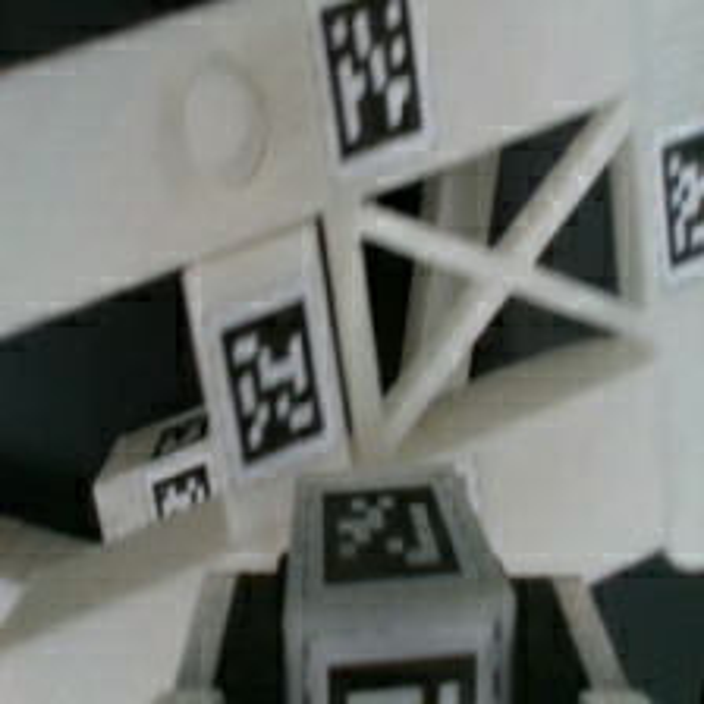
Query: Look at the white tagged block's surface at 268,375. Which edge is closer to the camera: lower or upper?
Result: upper
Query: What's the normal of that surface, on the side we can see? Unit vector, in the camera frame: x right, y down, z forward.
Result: x=0.12, y=0.17, z=-0.98
